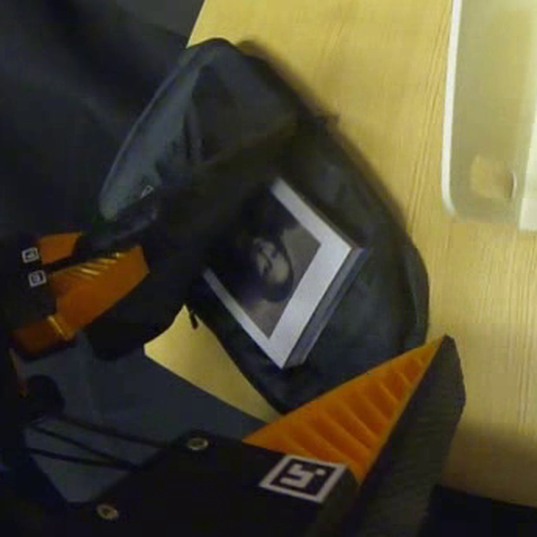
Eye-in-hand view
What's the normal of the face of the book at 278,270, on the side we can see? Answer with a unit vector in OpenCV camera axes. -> (-0.74, 0.07, -0.67)
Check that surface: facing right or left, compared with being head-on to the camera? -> Left
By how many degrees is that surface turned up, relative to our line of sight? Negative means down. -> -6
